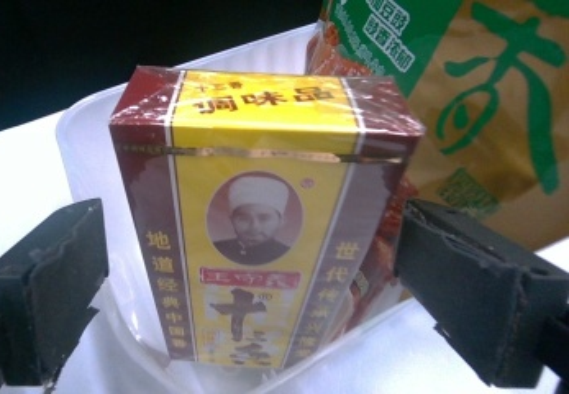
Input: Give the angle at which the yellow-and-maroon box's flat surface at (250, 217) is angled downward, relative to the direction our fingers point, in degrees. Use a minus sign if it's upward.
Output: 25
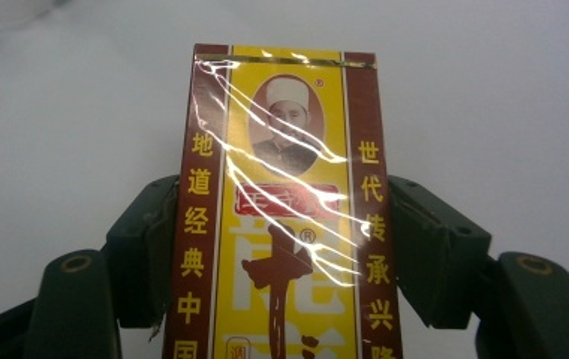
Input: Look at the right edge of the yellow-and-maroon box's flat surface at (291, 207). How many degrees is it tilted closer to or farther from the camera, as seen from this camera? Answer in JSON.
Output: {"direction": "farther", "degrees": 8}
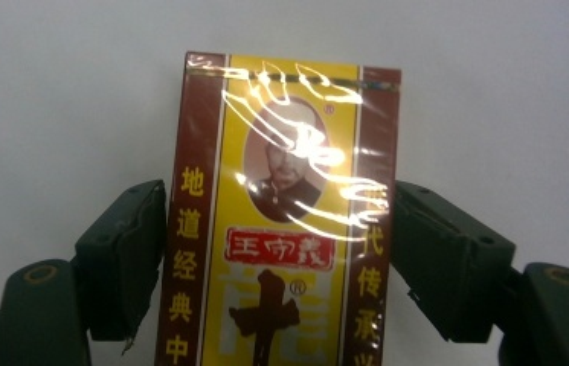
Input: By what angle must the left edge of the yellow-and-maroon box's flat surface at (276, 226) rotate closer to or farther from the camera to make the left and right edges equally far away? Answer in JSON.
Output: {"turn": "farther", "degrees": 5}
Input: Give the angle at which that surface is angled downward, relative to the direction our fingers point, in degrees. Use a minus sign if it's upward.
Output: -19
